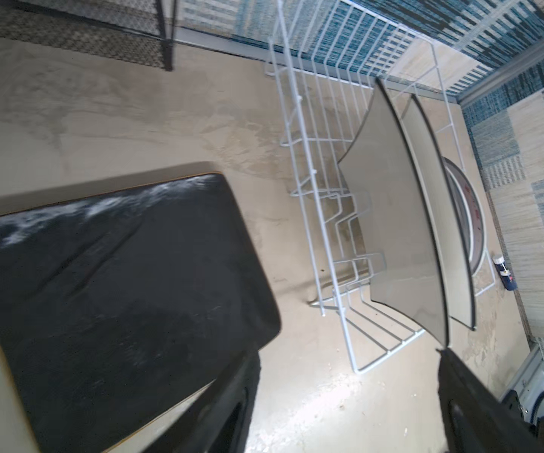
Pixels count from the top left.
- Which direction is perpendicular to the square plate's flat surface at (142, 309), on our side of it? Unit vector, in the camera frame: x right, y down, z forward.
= x=0.28, y=-0.19, z=-0.94
